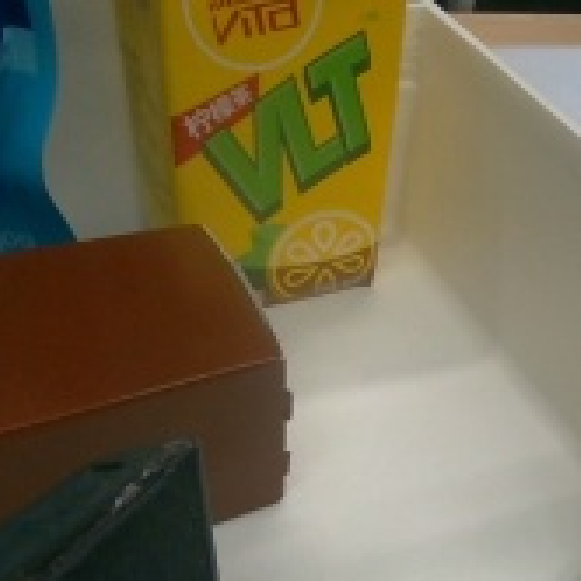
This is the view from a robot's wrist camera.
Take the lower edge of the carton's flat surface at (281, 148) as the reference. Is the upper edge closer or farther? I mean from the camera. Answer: closer
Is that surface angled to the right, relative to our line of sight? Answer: yes
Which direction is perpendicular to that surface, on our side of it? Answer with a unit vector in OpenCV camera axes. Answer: (0.36, 0.55, -0.75)
